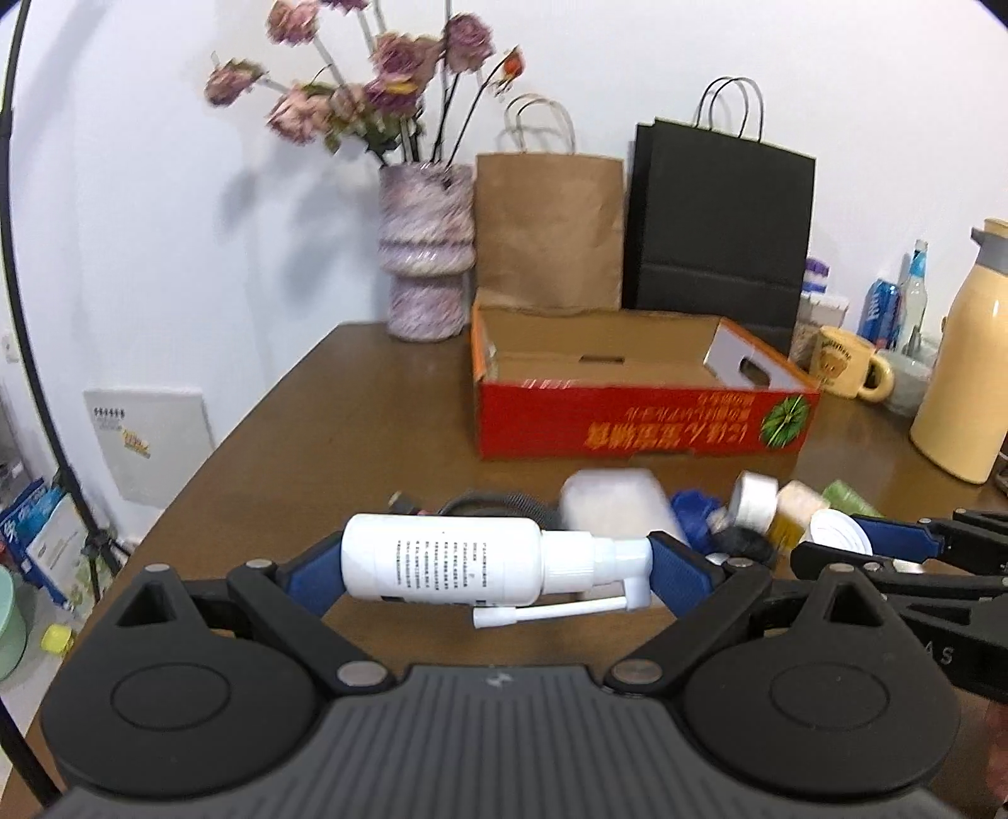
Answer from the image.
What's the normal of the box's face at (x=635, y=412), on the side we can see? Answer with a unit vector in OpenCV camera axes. [0.07, 0.51, -0.86]
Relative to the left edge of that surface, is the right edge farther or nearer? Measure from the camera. farther
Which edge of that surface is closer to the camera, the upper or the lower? upper
